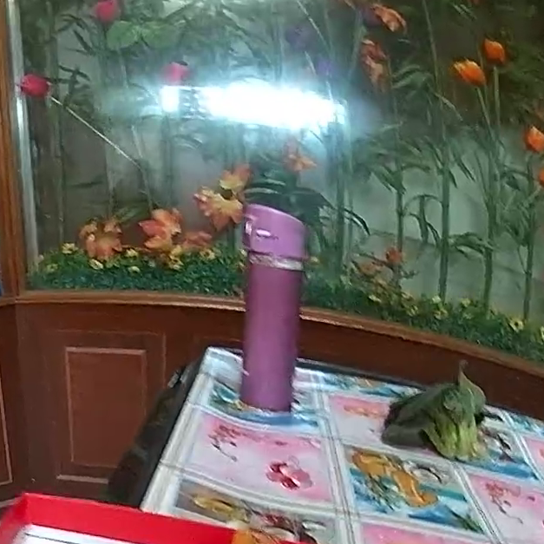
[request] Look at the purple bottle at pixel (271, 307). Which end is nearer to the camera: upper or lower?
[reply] upper
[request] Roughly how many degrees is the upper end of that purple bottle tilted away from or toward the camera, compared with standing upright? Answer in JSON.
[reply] {"direction": "toward", "degrees": 2}
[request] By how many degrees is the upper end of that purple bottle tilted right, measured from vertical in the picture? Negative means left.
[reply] 3
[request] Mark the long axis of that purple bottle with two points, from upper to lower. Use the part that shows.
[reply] (273, 206) and (264, 409)
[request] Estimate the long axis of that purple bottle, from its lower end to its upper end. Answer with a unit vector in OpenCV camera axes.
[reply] (0.08, -0.99, -0.11)
